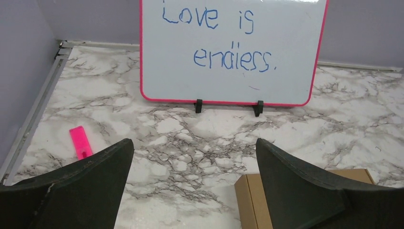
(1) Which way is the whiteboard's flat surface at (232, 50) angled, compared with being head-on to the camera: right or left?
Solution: right
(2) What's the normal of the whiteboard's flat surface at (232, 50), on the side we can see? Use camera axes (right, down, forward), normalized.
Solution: (0.14, 0.24, -0.96)
